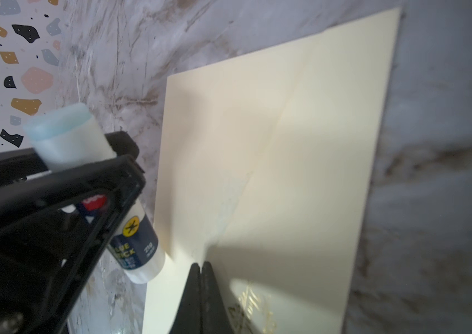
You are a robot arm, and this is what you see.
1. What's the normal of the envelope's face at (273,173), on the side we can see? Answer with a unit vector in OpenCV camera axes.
x=-0.55, y=-0.02, z=-0.84
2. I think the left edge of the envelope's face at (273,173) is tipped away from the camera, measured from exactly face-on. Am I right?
yes
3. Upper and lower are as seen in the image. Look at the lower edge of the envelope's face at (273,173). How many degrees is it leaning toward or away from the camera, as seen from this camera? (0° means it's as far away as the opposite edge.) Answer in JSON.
{"direction": "none", "degrees": 0}
